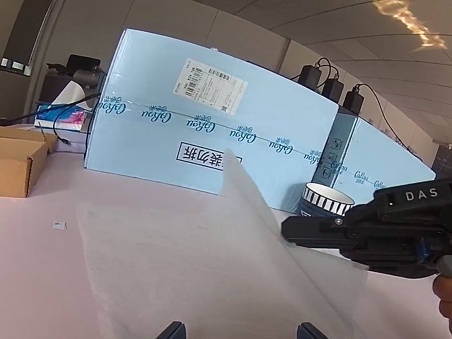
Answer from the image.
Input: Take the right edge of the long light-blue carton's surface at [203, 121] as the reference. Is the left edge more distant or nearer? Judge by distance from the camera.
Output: nearer
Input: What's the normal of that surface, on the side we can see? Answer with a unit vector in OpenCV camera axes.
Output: (0.27, 0.22, -0.94)
